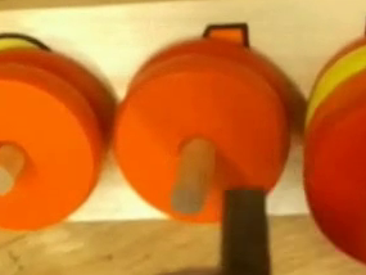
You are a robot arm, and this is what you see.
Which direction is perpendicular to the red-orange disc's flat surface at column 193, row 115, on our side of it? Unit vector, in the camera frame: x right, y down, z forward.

[-0.12, 0.40, -0.91]

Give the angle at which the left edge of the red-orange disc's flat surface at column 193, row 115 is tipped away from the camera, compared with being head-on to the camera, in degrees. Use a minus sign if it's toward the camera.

7

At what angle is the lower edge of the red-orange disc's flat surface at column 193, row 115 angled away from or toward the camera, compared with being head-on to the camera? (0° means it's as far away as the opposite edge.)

22° away from the camera.

